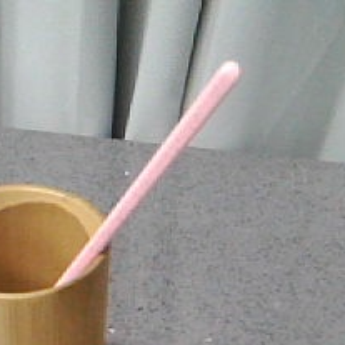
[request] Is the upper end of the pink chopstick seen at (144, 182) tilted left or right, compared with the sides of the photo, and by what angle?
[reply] 38° right.
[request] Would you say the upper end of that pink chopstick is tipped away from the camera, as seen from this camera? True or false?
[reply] False.
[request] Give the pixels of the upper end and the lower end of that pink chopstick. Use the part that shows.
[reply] (237, 63) and (60, 291)
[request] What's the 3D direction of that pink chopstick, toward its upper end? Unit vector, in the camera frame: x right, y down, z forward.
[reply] [0.56, -0.69, -0.46]
